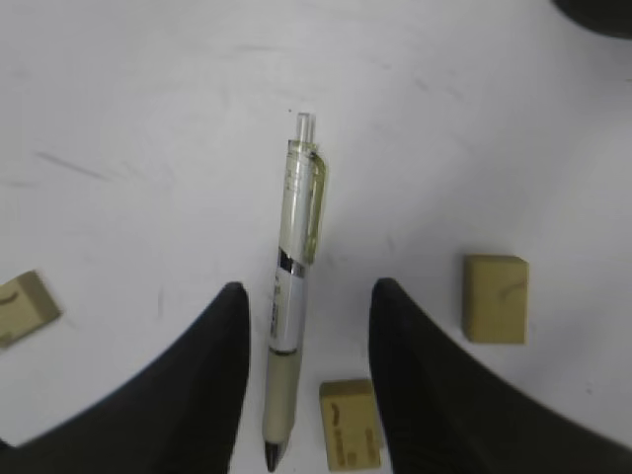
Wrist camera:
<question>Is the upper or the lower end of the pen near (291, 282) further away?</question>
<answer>The lower end.</answer>
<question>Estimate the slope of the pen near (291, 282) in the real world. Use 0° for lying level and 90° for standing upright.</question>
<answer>0°.</answer>
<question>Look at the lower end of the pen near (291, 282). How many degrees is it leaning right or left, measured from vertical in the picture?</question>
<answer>6° left.</answer>
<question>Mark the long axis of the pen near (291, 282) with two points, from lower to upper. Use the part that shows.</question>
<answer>(271, 471) and (309, 114)</answer>
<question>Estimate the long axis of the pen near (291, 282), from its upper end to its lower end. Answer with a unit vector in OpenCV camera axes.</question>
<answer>x=-0.11, y=0.99, z=0.12</answer>
